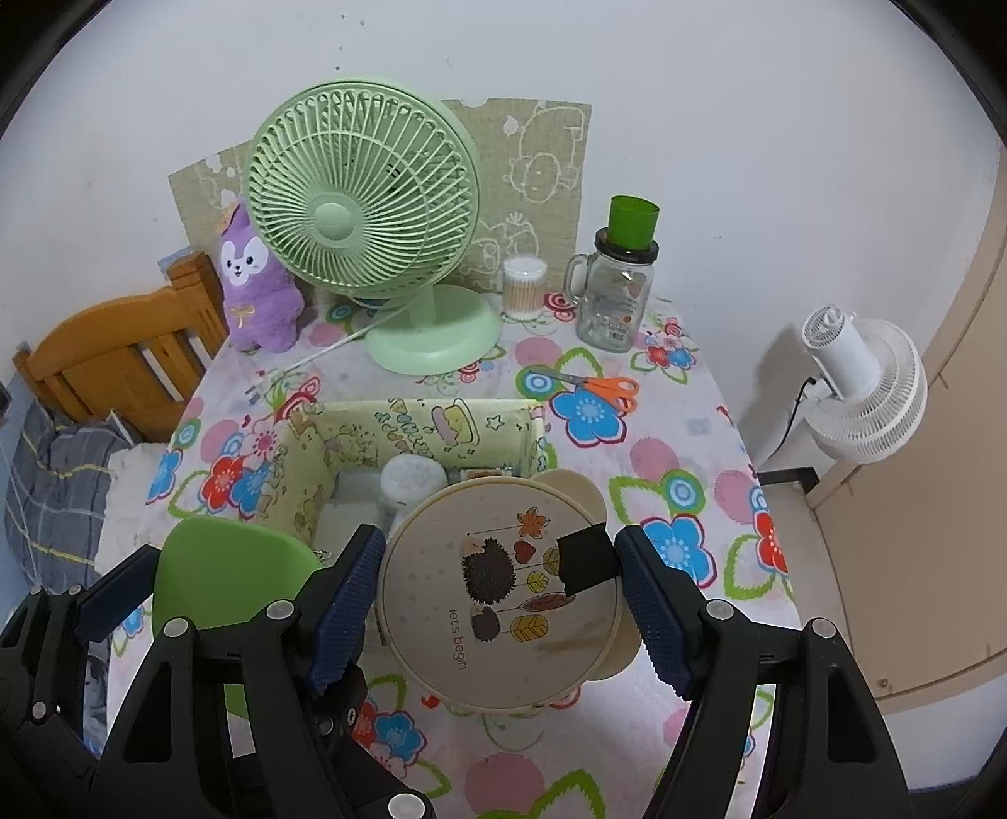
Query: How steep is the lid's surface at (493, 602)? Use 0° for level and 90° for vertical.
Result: 13°
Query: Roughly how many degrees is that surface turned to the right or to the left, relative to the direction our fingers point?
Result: 2° left
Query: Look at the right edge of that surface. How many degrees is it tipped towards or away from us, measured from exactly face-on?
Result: 3° towards
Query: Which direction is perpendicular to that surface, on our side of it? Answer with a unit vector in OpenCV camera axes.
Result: x=-0.02, y=-0.47, z=-0.88
